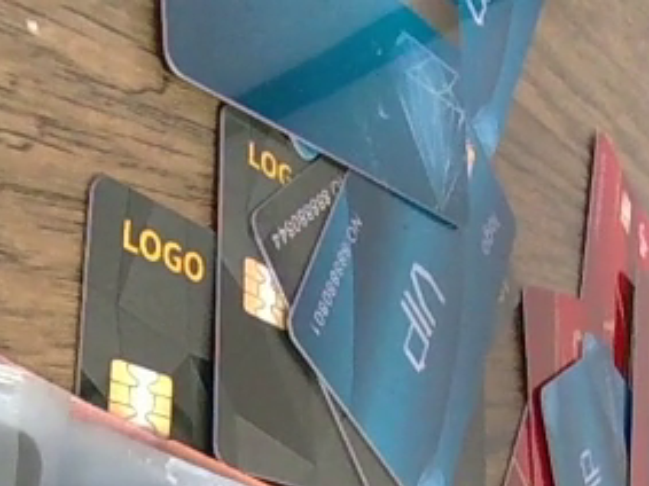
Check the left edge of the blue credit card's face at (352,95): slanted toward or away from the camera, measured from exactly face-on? Toward
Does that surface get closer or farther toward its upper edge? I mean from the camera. Farther
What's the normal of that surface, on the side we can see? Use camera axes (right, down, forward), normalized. [0.81, -0.23, -0.54]
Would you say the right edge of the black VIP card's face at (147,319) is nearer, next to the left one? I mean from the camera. No
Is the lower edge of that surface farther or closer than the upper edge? Closer
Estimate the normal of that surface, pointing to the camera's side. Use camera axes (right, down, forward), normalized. [0.79, -0.24, -0.56]
